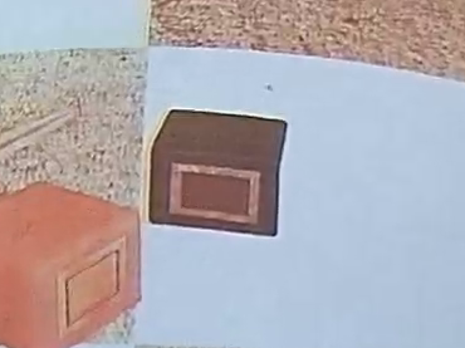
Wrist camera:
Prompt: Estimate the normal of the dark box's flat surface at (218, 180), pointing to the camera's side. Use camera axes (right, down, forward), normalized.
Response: [0.07, -0.56, -0.82]

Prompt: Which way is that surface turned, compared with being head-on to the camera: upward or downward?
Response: Upward

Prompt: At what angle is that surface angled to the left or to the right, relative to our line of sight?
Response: To the right by 4°

